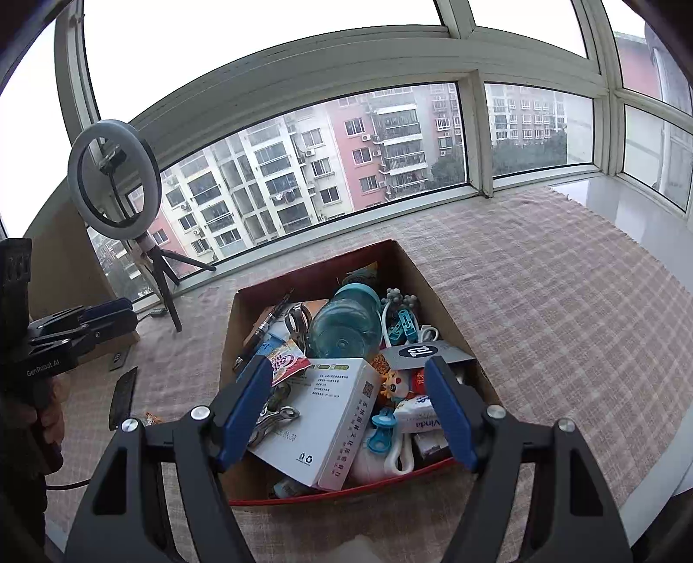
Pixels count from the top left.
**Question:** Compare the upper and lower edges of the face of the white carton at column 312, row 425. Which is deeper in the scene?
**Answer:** the upper edge

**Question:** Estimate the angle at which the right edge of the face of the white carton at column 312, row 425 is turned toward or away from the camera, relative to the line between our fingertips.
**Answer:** toward the camera by 36°

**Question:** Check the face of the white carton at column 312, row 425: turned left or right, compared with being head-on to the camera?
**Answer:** left

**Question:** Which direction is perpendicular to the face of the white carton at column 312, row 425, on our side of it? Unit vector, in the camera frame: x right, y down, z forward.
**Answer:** (-0.59, -0.67, -0.45)

